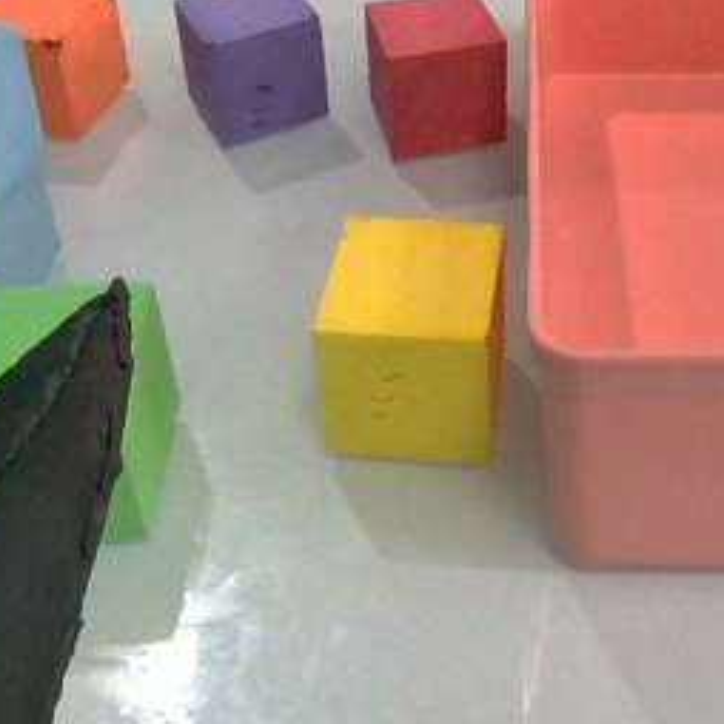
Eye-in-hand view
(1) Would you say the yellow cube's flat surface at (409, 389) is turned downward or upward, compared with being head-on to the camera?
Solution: Downward
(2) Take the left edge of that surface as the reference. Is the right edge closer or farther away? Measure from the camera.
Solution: Closer
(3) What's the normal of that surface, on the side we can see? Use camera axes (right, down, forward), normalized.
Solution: [-0.18, 0.73, -0.66]
